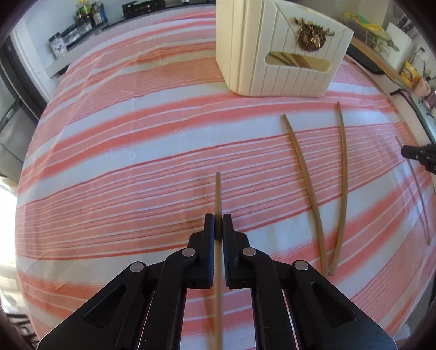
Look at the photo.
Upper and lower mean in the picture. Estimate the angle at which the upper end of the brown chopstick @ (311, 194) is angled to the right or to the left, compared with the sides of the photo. left by 14 degrees
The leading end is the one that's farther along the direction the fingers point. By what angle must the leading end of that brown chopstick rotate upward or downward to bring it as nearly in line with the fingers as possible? turn it down by 51 degrees
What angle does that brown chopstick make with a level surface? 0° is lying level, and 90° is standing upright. 0 degrees
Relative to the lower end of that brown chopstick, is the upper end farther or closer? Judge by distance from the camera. farther
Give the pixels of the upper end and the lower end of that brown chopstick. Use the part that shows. (283, 114) and (325, 277)
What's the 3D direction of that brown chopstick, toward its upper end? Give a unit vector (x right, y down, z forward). [-0.11, -0.91, 0.40]
